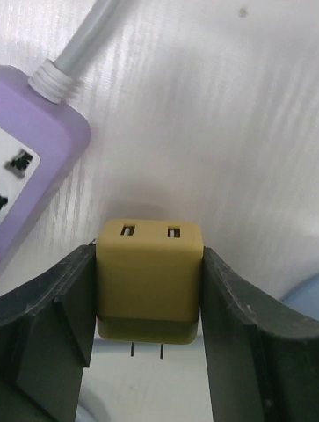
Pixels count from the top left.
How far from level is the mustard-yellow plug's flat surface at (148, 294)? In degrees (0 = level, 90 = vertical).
3°

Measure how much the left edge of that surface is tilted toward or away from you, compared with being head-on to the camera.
away by 5°

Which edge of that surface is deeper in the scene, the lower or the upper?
lower

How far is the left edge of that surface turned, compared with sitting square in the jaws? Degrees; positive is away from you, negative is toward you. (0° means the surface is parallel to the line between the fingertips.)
2

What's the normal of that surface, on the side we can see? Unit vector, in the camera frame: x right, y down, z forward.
[-0.04, 0.26, -0.96]

